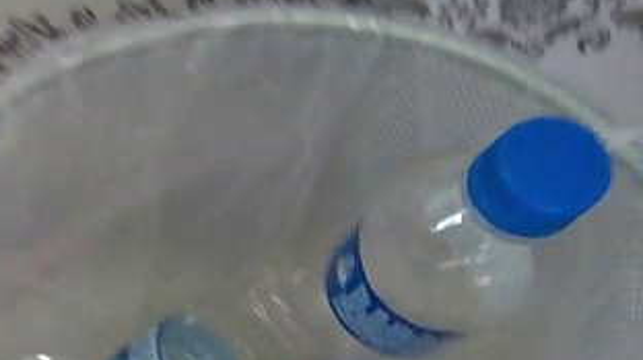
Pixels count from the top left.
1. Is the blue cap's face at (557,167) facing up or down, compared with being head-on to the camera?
Up
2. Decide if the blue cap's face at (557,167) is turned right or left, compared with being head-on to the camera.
Right
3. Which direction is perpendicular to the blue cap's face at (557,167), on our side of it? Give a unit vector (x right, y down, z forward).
x=0.12, y=-0.45, z=-0.89
